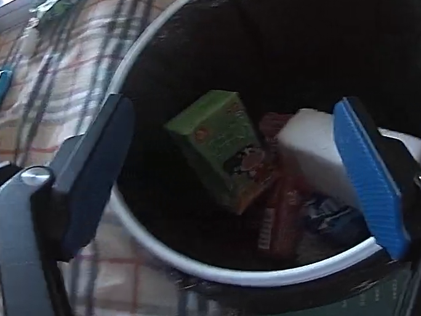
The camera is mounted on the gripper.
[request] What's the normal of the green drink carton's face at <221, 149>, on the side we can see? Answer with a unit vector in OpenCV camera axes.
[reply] x=0.52, y=0.32, z=-0.80
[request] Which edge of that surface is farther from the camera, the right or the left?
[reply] Right.
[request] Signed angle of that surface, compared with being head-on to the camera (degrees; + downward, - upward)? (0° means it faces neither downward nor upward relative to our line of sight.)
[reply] 21
